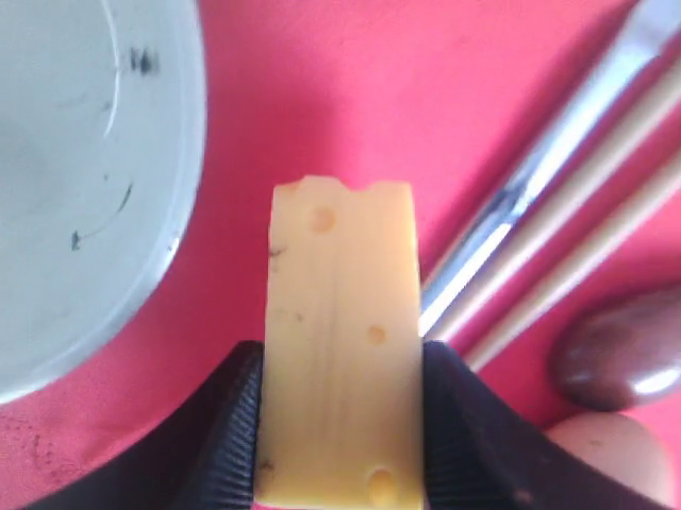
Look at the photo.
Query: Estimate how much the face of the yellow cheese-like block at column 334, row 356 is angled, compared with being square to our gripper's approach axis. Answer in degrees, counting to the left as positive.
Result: 1
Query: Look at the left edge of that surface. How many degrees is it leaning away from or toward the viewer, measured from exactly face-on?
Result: Toward by 1°
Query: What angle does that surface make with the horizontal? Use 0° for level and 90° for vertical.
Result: 43°
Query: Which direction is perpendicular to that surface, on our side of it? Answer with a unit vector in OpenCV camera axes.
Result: (0.02, -0.29, -0.96)
